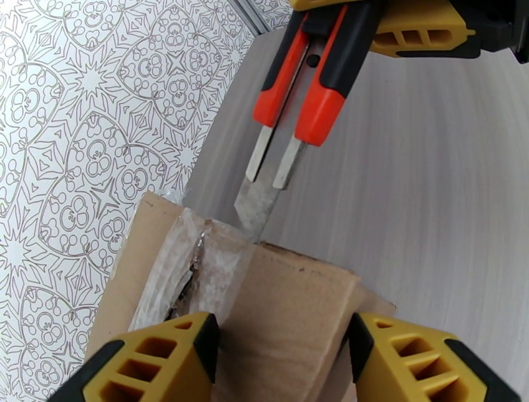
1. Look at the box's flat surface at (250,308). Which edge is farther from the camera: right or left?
left
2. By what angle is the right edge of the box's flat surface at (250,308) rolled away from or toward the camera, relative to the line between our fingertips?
27 degrees toward
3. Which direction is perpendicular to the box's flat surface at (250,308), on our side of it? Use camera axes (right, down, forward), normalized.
[-0.49, -0.36, -0.79]
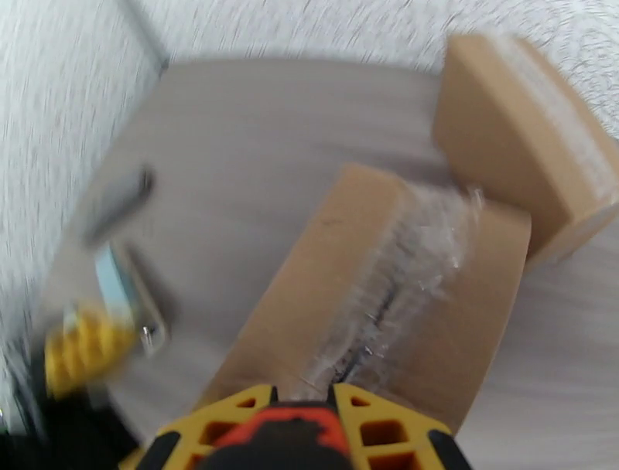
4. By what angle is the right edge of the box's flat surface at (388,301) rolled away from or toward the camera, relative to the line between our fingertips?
16 degrees toward
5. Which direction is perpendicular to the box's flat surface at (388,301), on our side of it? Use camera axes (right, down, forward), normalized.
[-0.27, -0.46, -0.85]
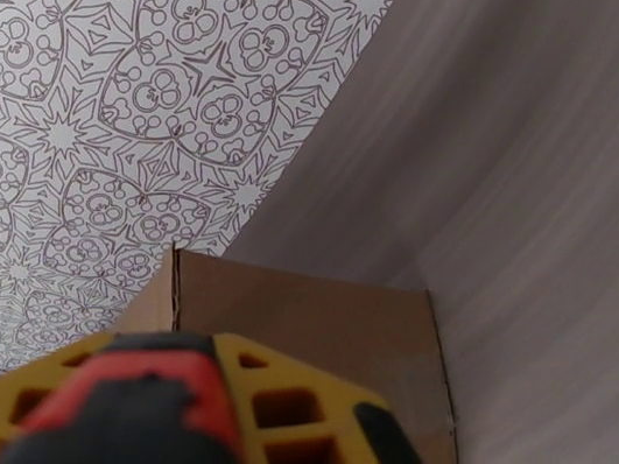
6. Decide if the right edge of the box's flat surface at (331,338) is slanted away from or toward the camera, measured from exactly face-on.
away
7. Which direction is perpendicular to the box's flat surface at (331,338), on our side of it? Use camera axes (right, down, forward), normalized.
[0.57, -0.48, -0.67]
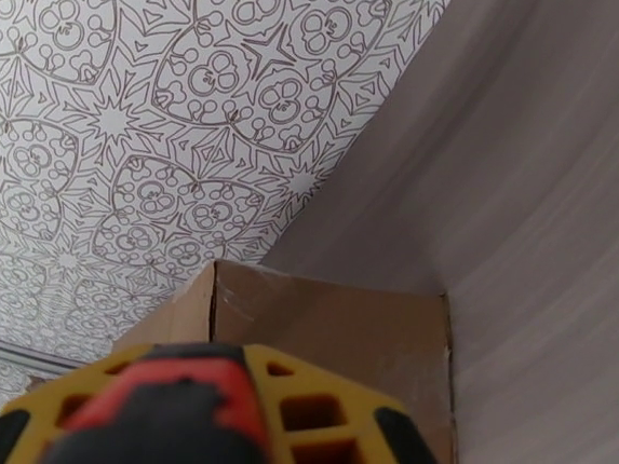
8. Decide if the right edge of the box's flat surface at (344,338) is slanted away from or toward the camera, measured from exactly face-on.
away
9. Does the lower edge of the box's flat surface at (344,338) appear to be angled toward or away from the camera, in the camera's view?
toward
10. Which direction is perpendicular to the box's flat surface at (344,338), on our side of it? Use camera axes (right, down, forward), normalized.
[0.53, -0.42, -0.74]
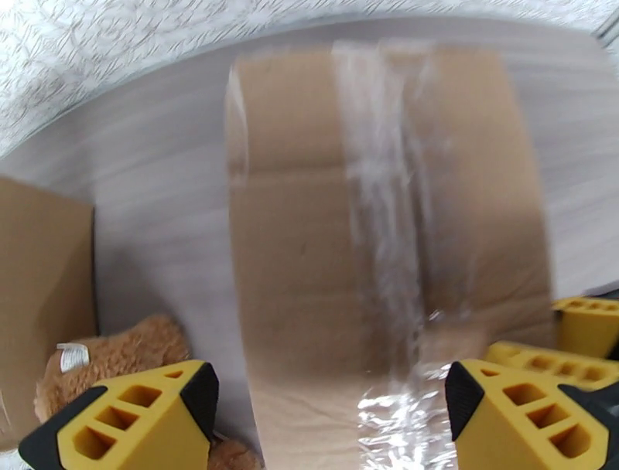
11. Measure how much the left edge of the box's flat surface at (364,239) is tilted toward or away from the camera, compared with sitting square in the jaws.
1 degree toward
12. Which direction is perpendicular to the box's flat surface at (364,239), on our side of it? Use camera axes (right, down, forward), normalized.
[-0.03, -0.07, -1.00]
